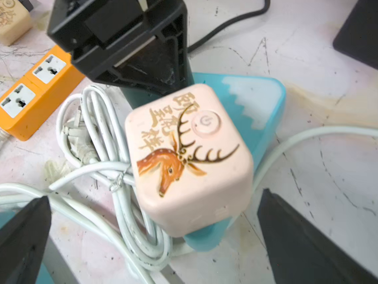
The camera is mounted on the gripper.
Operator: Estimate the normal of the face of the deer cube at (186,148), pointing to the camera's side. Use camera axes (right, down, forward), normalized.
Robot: x=-0.14, y=-0.45, z=-0.88
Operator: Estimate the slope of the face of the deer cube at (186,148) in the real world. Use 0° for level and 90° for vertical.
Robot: 10°
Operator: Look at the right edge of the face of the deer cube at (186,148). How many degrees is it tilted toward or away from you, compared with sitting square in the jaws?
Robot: 16° toward me
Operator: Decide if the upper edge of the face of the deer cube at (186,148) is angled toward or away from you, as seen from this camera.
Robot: Away from me
